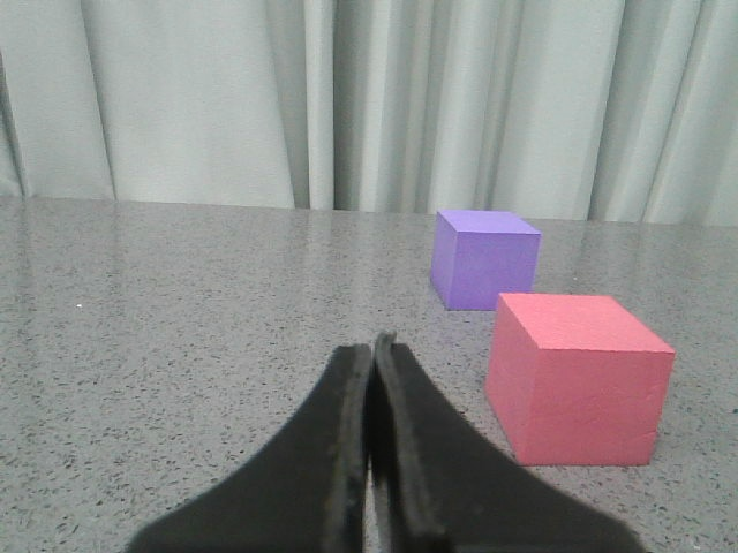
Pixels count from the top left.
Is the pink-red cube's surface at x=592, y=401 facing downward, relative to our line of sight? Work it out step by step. Normal (right, down, forward): [0.07, 0.34, -0.94]
Result: Yep
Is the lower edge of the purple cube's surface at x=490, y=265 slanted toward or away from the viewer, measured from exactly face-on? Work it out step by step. Normal (right, down, forward): [0.12, 0.36, -0.92]
Result: Away
